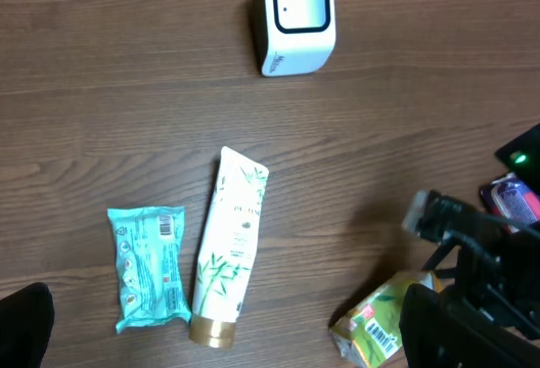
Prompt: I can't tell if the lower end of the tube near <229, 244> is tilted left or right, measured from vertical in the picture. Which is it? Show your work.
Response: Ends: lower <210, 346>; upper <246, 151>
Result: left

